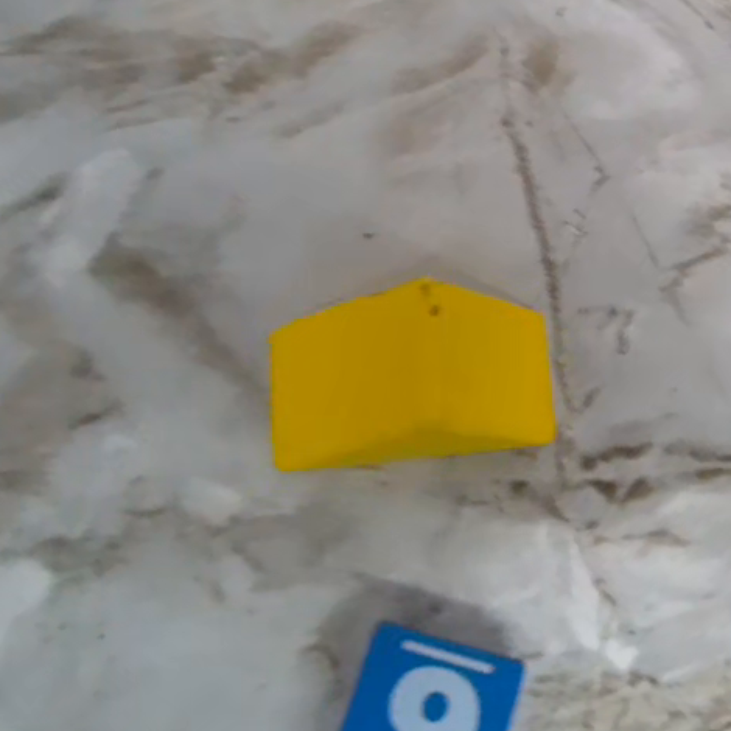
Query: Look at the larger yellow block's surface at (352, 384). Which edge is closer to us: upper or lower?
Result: The lower edge.
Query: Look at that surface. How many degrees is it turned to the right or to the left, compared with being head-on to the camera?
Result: To the left by 45°.
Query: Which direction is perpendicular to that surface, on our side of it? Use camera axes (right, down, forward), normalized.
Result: x=-0.69, y=-0.13, z=-0.71
